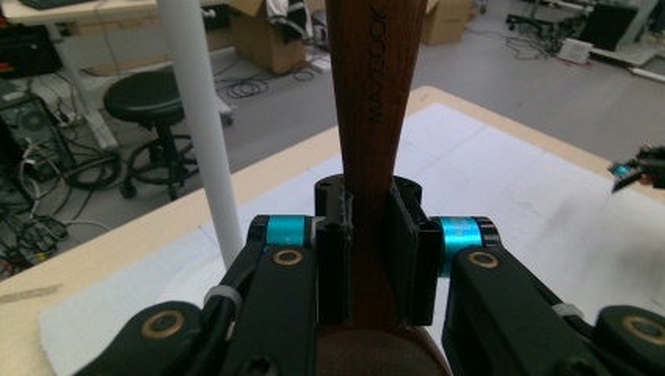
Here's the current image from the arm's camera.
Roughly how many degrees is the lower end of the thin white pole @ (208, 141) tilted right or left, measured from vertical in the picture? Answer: 12 deg right
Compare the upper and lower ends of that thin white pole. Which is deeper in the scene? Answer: the lower end
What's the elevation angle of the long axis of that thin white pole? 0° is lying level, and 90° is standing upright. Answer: 83 deg
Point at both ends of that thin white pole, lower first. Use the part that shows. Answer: (235, 265) and (178, 0)
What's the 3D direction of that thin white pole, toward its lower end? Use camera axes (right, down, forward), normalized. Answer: [-0.01, 0.82, 0.57]
